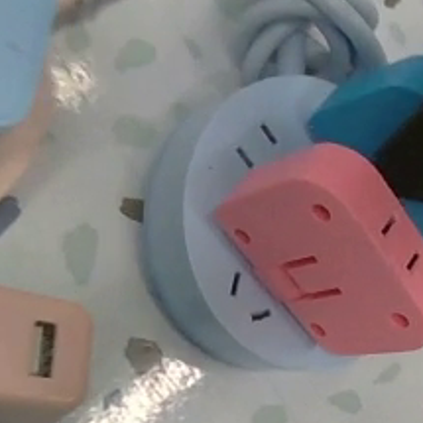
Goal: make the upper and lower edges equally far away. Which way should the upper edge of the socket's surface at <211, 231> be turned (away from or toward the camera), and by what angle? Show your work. Normal (right, down, forward): (0.50, -0.10, -0.86)
Result: turn it 5 degrees toward the camera
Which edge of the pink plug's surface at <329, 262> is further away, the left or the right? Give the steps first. Normal (right, down, forward): (-0.56, 0.65, -0.51)
Result: left
